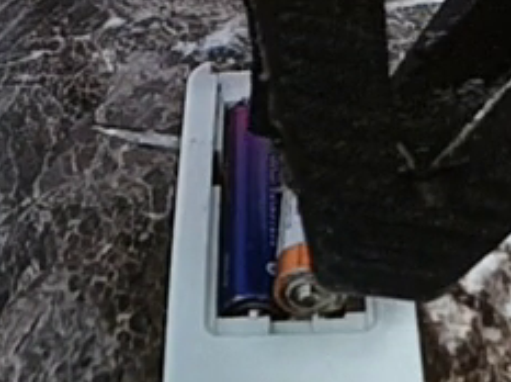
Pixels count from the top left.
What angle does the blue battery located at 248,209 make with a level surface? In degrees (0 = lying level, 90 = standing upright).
1°
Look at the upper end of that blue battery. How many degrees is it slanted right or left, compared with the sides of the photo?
1° left
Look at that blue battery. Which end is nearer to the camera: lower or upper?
Lower
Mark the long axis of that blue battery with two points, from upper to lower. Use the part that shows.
247,104 and 250,314
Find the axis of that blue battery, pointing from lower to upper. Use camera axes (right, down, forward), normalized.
(-0.02, -0.73, 0.68)
